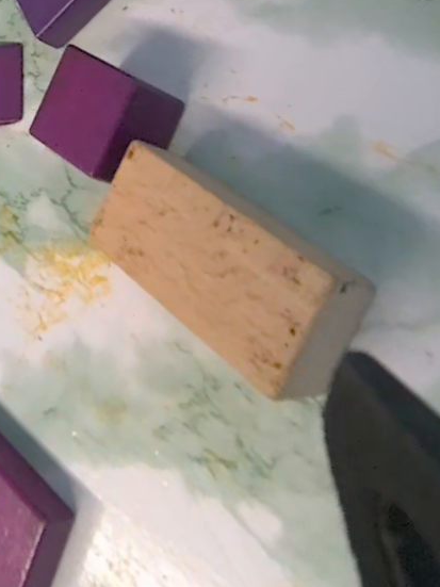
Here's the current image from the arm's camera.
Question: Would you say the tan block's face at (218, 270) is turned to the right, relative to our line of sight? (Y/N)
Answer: N

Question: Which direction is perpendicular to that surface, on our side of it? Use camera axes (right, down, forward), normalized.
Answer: [-0.41, -0.04, -0.91]

